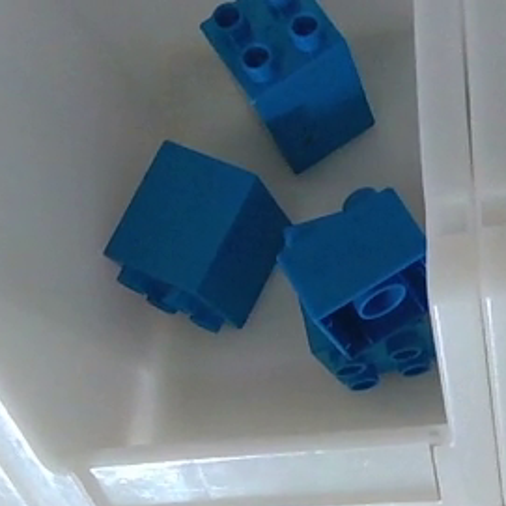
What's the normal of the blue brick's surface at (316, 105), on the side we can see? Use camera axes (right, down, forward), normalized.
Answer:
x=0.43, y=0.71, z=-0.55
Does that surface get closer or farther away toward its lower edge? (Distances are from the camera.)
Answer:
farther away
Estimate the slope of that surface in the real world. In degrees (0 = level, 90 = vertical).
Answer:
89°
